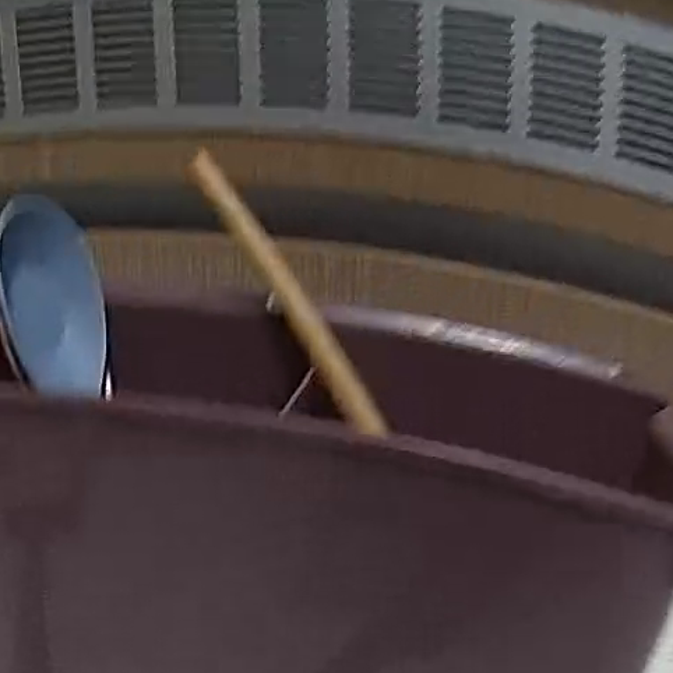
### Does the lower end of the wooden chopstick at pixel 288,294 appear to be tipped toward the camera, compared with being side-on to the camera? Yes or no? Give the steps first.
Ends: lower 375,441; upper 192,154
Axis, upper to lower (right, down, forward): x=0.48, y=0.85, z=-0.21
Result: yes

